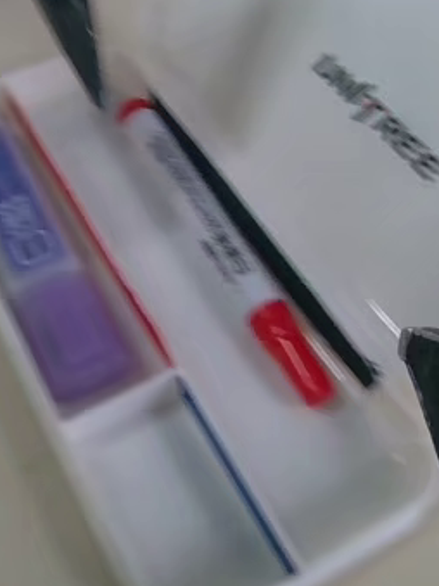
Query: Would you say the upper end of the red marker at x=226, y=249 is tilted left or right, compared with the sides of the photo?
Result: left
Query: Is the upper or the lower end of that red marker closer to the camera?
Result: the lower end
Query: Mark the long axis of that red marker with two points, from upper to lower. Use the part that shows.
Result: x=130, y=98 and x=323, y=404
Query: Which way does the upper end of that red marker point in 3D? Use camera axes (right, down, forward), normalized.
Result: (-0.47, -0.78, 0.41)
